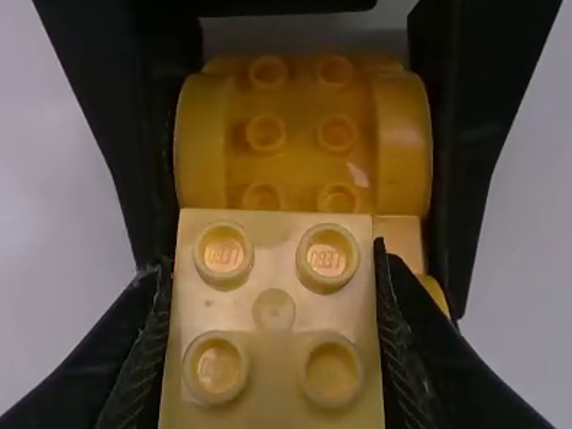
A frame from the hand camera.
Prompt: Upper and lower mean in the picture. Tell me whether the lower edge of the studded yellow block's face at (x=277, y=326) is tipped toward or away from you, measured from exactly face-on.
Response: Toward.

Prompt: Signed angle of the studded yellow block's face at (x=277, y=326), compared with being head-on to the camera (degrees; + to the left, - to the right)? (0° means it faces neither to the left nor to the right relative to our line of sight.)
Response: 2

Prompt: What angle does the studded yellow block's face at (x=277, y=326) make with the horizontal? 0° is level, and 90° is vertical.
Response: 2°.

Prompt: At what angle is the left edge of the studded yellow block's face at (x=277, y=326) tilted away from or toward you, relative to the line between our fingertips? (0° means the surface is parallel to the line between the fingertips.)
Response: Away by 3°.

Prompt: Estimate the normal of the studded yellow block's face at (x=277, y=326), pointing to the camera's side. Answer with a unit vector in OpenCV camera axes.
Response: [-0.01, -0.33, -0.94]

